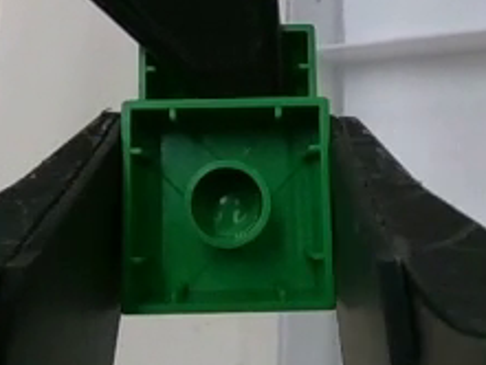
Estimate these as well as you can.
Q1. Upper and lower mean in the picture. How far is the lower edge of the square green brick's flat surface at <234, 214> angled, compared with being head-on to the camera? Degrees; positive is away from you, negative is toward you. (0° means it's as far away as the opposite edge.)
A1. 6

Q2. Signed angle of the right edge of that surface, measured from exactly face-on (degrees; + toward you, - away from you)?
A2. -2

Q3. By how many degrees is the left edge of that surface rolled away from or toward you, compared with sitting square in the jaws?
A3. Toward by 4 degrees

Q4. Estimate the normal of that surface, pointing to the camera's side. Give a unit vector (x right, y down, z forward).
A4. [0.05, 0.06, -1.00]

